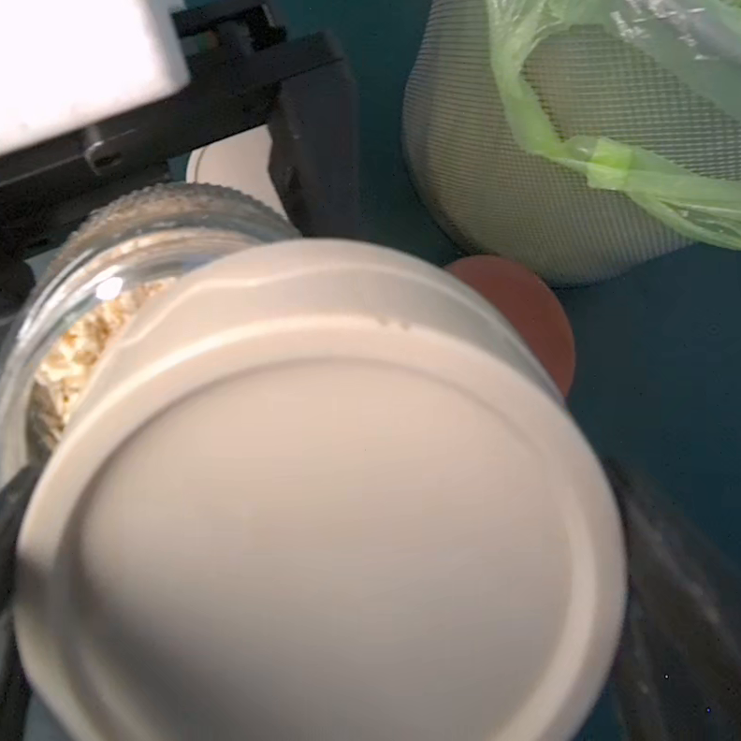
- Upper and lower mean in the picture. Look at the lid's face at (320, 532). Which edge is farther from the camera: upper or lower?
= The lower edge.
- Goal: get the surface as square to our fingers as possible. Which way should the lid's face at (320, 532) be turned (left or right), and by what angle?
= Turn it 1° left.
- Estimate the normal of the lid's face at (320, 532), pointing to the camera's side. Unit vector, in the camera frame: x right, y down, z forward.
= x=0.10, y=0.50, z=-0.86
